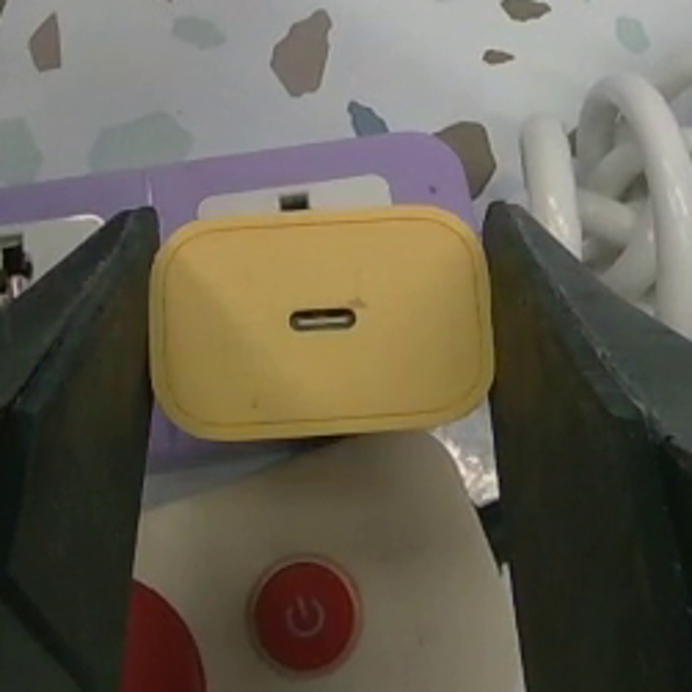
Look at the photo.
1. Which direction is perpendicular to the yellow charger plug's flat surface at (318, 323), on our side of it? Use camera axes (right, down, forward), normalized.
x=0.03, y=-0.10, z=-0.99
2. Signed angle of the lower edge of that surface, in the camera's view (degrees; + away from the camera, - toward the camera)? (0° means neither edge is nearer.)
-7
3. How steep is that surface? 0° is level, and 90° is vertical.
5 deg.
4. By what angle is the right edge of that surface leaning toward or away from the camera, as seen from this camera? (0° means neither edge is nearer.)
0 deg.
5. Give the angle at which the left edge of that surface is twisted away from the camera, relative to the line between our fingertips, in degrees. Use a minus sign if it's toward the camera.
-1
